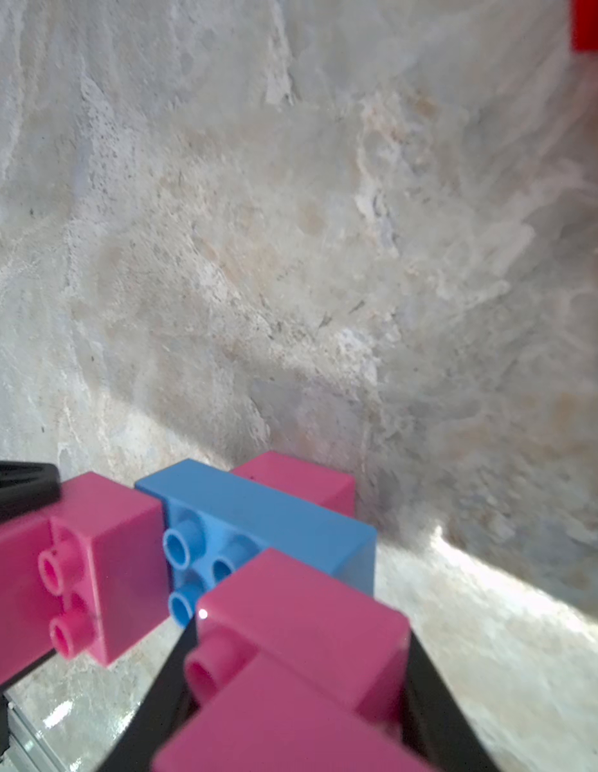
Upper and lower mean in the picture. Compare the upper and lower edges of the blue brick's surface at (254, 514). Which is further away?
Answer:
the upper edge
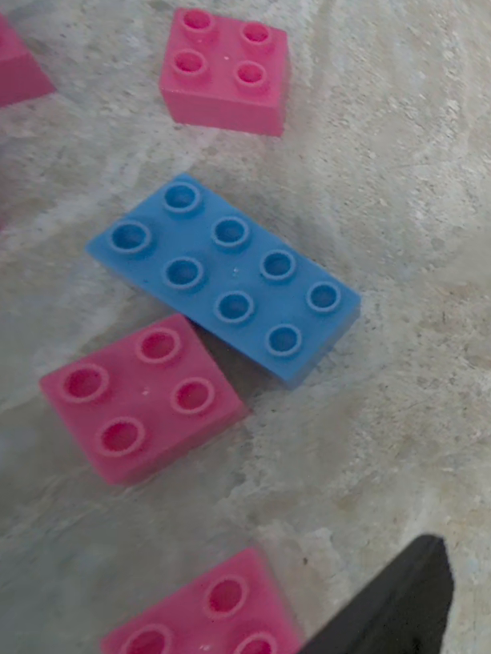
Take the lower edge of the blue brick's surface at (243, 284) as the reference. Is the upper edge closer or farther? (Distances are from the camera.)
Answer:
farther
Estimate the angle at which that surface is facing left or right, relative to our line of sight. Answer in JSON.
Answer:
{"direction": "left", "degrees": 7}
